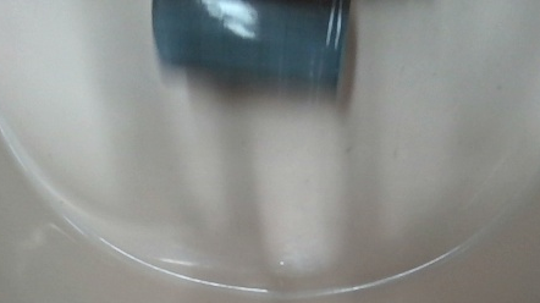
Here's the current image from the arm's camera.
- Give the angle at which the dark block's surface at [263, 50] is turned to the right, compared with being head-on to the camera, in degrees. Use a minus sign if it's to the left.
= -5
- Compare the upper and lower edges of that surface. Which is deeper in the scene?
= The lower edge
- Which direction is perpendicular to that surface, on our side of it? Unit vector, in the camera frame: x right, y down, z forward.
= x=-0.07, y=0.35, z=-0.93
